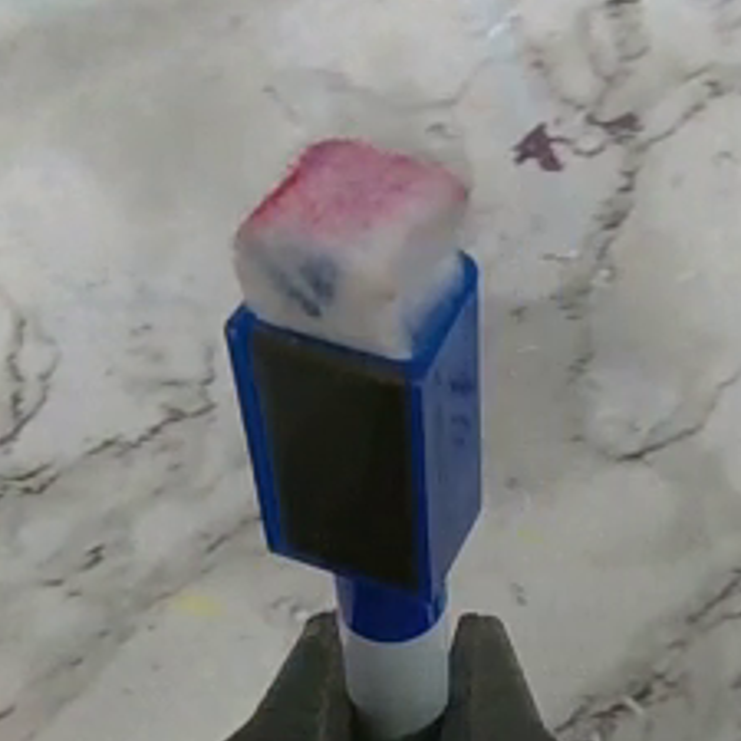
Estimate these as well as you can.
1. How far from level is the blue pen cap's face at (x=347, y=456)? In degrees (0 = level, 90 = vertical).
49°
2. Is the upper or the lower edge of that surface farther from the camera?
the lower edge
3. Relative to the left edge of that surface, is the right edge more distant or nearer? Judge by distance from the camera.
nearer
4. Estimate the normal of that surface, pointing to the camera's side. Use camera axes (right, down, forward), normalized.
(-0.31, 0.67, -0.68)
